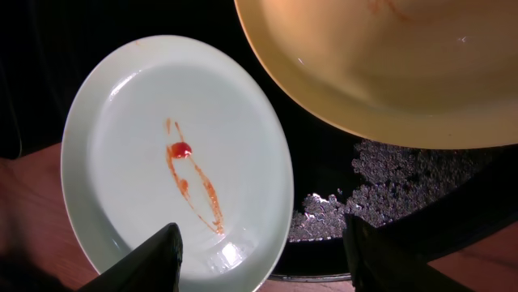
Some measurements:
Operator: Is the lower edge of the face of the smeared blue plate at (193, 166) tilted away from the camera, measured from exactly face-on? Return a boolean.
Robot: true
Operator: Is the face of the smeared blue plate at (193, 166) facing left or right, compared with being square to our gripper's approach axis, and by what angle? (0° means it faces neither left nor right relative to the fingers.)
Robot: 23° left
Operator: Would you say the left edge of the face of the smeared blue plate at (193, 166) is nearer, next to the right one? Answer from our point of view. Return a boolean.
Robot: false
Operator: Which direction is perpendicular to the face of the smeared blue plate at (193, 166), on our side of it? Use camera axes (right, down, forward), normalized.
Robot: (-0.38, 0.16, -0.91)
